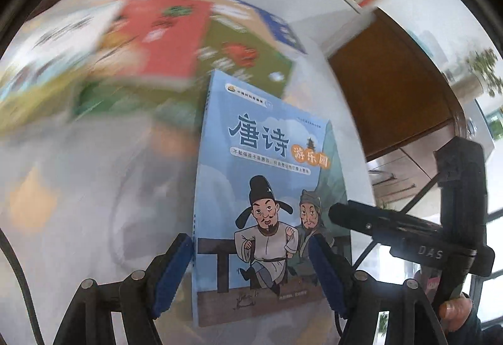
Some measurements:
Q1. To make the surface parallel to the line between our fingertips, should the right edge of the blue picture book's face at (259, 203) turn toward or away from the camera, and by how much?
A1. Turn it 30 degrees toward the camera.

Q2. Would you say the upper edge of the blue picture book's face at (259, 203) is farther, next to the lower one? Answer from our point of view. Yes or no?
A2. Yes.

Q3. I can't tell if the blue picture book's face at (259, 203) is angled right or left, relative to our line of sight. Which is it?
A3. Right.

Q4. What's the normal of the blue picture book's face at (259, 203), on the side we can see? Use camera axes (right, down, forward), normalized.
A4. [0.52, -0.29, -0.80]

